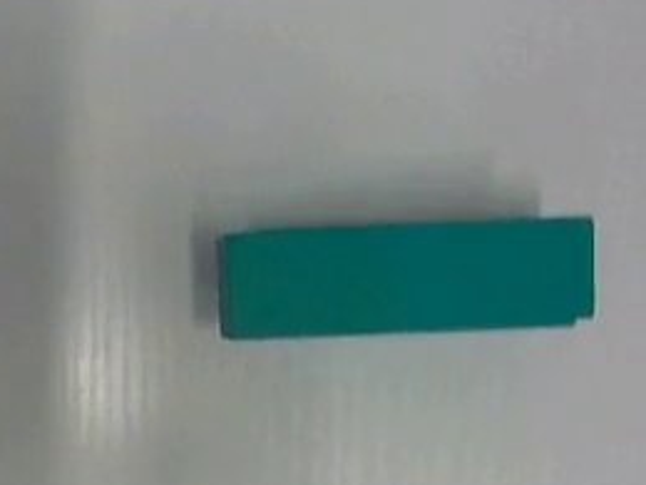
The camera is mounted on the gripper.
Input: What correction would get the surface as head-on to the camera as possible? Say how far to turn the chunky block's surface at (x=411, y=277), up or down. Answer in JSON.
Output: {"turn": "down", "degrees": 1}
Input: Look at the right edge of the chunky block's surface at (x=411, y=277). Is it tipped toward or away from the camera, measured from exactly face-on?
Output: Away
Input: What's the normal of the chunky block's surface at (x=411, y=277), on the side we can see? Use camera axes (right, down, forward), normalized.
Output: [0.29, -0.05, -0.96]
